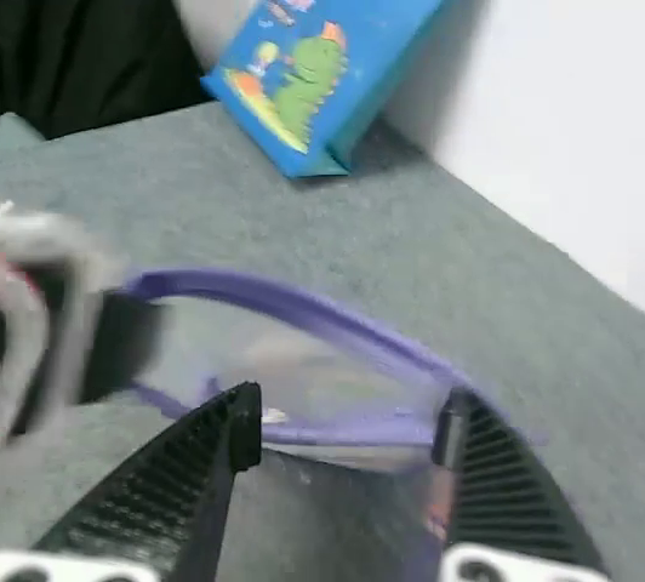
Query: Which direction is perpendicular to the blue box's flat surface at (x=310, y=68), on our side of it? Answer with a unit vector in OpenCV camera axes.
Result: [-0.52, -0.19, -0.83]
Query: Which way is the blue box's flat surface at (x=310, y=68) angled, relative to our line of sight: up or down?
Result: up
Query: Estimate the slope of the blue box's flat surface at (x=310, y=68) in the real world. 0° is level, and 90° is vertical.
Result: 47 degrees
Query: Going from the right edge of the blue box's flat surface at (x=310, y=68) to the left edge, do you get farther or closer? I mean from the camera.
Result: farther
